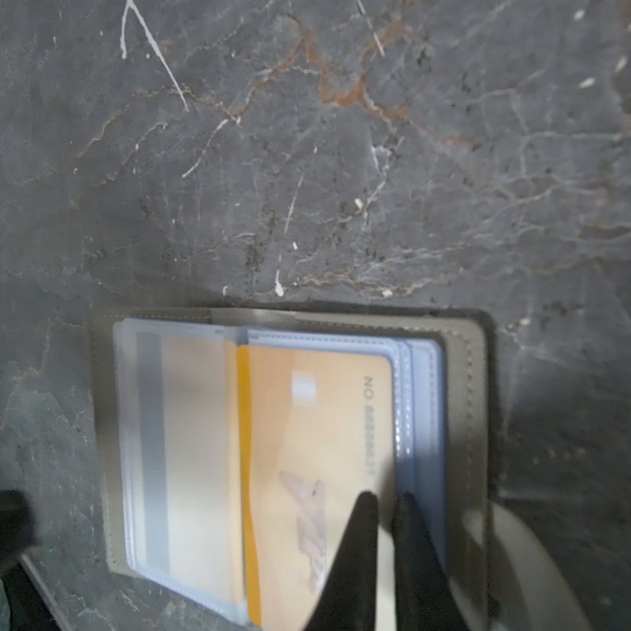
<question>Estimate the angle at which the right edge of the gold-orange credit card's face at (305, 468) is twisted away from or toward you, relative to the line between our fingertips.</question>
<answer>26 degrees toward me</answer>
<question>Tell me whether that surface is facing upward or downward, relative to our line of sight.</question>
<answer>Downward</answer>
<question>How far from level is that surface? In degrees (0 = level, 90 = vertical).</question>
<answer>3 degrees</answer>
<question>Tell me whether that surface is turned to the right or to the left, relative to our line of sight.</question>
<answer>To the left</answer>
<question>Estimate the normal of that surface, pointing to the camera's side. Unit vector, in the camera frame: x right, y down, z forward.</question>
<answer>[-0.62, 0.10, -0.78]</answer>
